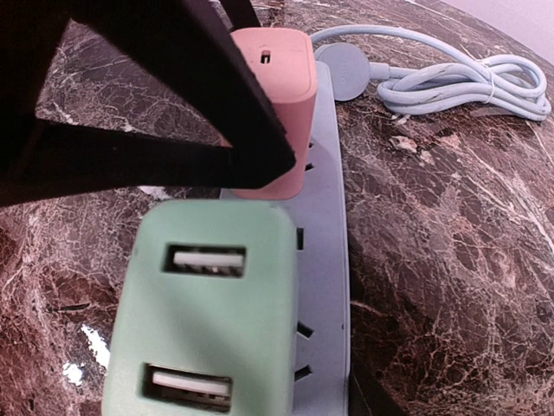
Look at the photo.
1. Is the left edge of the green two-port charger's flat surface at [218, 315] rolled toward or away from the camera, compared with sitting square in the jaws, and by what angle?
5 degrees away
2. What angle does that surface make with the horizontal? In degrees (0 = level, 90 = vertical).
4 degrees
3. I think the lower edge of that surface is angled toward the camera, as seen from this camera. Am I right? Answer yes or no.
Yes
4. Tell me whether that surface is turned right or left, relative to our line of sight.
Left
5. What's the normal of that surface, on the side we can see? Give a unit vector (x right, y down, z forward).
[-0.07, -0.52, -0.85]
